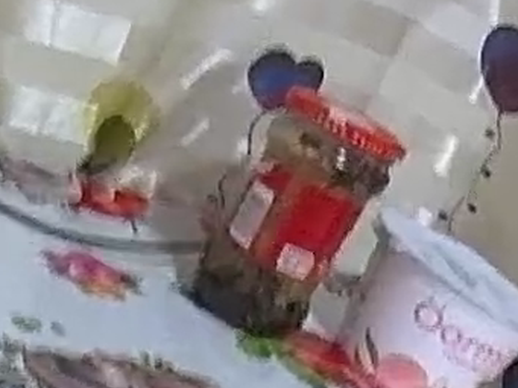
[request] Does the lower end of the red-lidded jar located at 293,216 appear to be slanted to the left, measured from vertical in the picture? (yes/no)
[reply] yes
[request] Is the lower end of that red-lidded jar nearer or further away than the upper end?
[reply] further away
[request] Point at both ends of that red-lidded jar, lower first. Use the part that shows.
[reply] 228,323 and 357,111
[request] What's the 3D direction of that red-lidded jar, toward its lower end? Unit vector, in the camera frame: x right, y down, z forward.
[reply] x=-0.47, y=0.84, z=0.25
